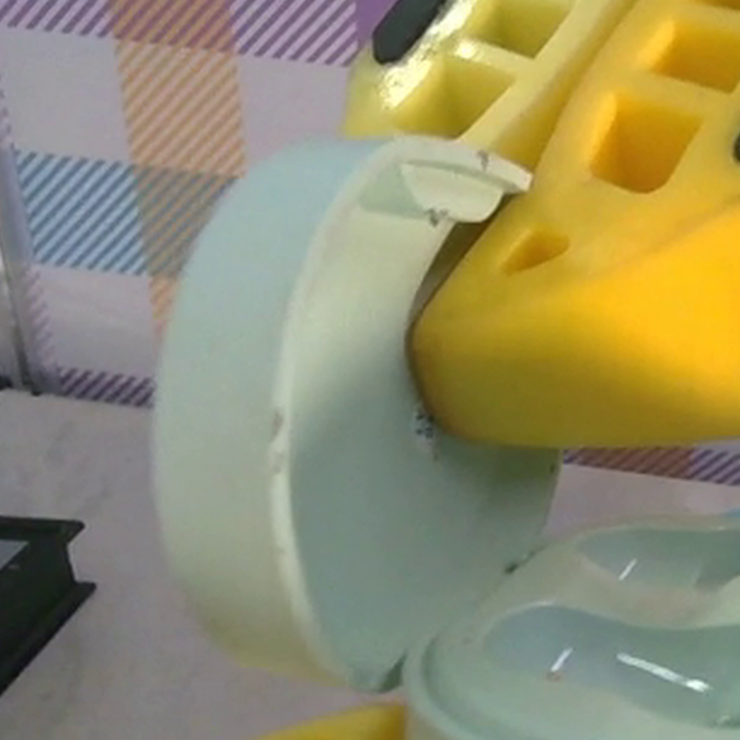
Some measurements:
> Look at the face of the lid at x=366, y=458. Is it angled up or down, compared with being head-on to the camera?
Down
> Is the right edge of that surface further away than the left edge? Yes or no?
Yes
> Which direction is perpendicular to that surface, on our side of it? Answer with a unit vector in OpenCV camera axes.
[0.83, 0.07, -0.56]
